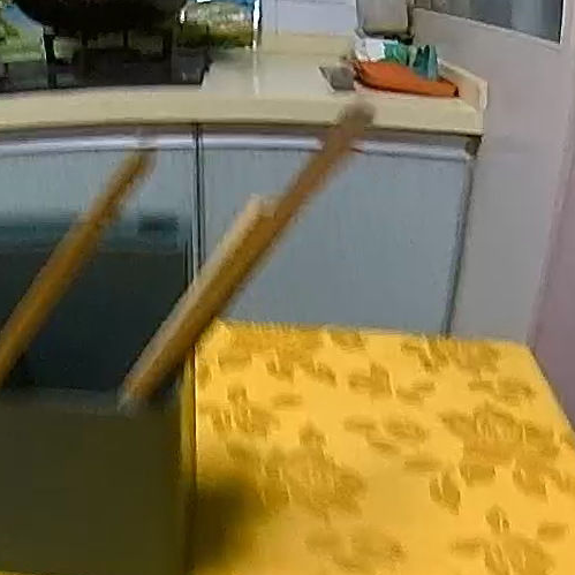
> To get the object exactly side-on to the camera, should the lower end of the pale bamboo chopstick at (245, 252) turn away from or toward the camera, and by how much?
turn it toward the camera by 3°
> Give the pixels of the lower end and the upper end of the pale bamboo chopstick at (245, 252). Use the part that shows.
(119, 399) and (372, 107)
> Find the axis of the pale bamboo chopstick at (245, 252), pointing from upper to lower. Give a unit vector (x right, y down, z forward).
x=-0.66, y=0.75, z=0.05
